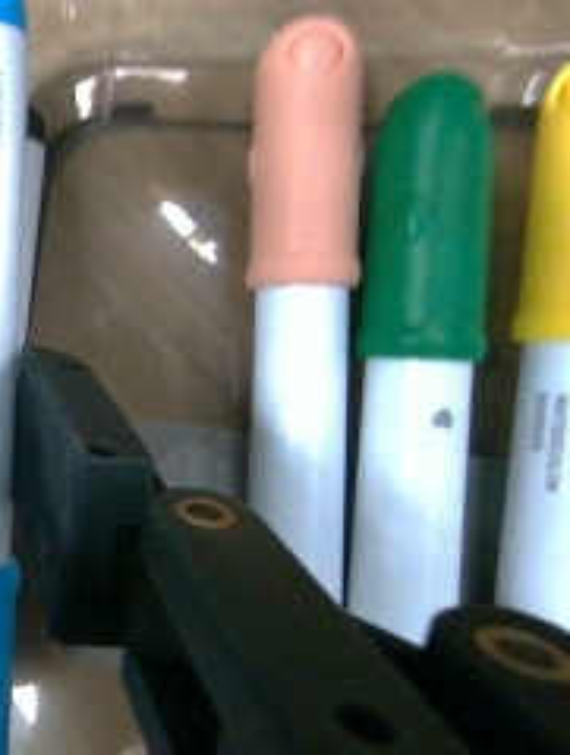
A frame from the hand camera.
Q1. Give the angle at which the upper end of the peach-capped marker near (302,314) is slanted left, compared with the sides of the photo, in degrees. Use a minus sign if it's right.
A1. -2

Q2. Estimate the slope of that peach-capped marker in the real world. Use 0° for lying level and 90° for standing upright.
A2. 1°

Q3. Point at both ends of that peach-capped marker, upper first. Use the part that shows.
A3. (311,17) and (293,593)

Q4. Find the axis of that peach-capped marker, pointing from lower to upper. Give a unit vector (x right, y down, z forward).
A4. [0.03, -1.00, 0.03]

